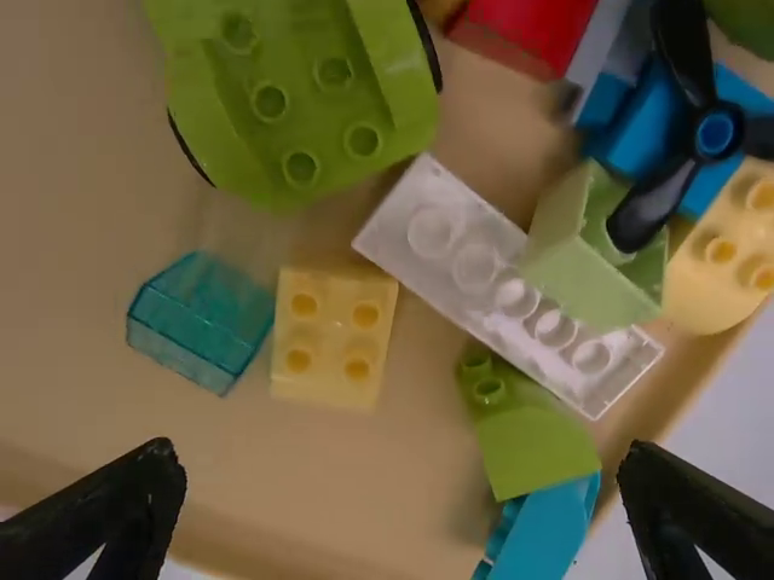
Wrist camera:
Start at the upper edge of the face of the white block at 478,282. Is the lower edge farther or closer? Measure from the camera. farther
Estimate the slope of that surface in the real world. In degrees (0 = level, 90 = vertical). 1°
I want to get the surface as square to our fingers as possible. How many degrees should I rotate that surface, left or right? turn it left by 3°
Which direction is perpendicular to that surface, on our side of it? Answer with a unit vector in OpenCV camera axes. (0.03, 0.31, -0.95)
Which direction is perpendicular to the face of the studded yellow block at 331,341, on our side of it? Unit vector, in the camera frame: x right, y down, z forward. (0.01, 0.28, -0.96)
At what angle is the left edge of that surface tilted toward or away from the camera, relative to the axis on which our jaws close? toward by 2°
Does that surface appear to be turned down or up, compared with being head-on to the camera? down
